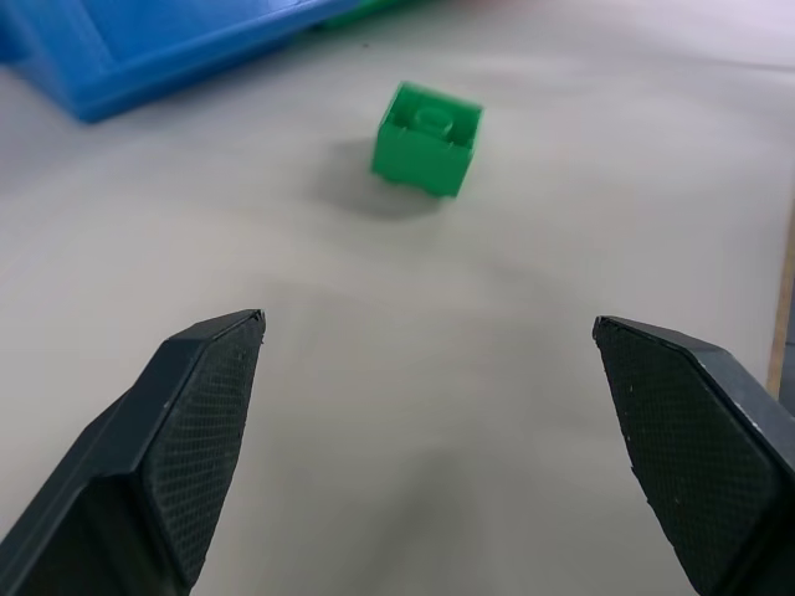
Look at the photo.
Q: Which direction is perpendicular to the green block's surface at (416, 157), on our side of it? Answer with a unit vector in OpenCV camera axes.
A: (-0.27, 0.59, -0.76)
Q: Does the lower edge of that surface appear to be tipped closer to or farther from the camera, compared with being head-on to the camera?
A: farther from the camera
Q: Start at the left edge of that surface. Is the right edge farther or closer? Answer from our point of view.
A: closer
